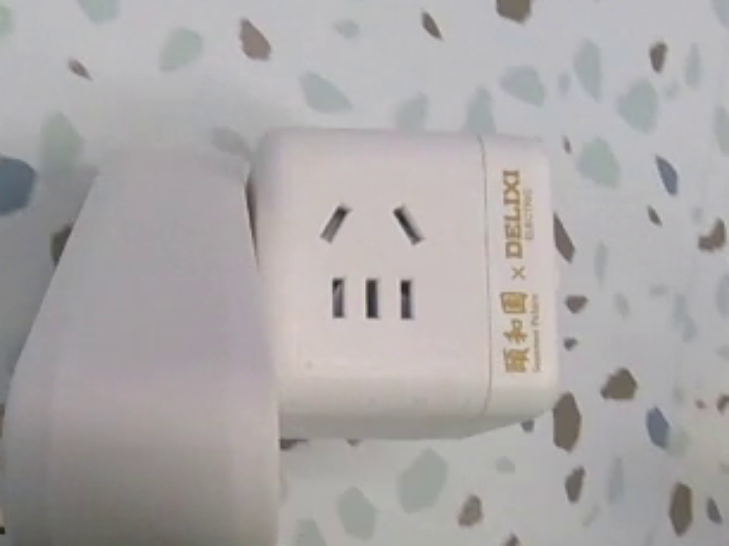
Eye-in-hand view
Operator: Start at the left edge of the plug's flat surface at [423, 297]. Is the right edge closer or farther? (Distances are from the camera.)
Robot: farther
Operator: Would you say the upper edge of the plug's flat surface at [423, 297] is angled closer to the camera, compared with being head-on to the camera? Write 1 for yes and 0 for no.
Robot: 0
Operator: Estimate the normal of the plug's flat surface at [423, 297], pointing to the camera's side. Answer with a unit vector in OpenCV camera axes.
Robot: x=0.25, y=-0.30, z=-0.92
